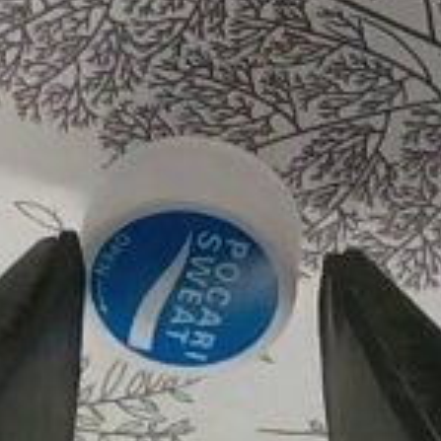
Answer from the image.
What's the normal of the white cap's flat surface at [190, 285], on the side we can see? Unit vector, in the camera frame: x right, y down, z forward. [-0.06, 0.34, -0.94]
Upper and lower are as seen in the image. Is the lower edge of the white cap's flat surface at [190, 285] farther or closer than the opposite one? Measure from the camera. Farther
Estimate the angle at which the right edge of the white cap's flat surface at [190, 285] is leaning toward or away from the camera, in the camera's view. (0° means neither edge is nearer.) Toward the camera by 5°
